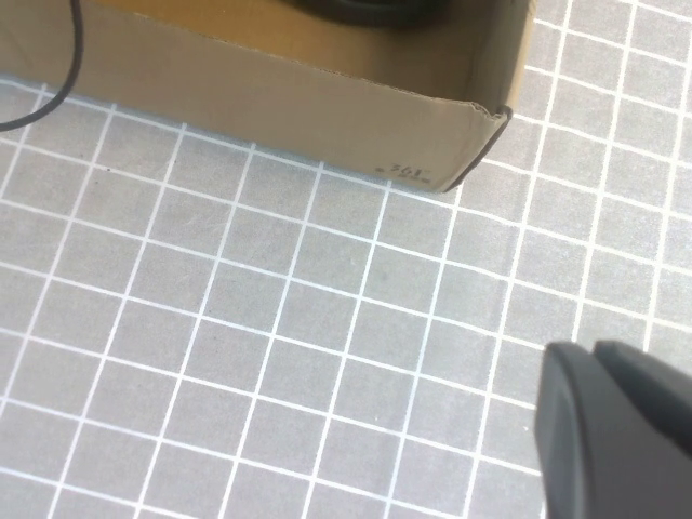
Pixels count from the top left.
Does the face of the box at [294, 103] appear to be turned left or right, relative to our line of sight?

Left

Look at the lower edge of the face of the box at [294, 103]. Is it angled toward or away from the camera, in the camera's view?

Away

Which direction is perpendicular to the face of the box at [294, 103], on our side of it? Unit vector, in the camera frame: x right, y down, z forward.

[-0.23, 0.95, -0.21]

